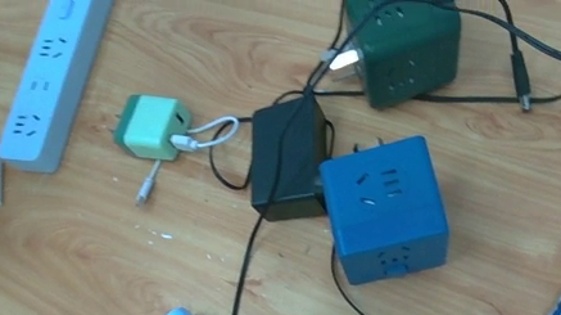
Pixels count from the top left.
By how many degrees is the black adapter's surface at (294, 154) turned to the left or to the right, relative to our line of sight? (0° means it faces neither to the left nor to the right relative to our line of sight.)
20 deg left

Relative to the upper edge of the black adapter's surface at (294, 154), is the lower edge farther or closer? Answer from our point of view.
closer

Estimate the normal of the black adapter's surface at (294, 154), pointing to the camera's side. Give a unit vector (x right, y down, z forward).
[-0.32, -0.46, -0.83]

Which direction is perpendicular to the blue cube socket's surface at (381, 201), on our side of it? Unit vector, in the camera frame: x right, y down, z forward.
[-0.23, -0.45, -0.86]

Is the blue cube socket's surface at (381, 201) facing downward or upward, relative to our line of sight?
up

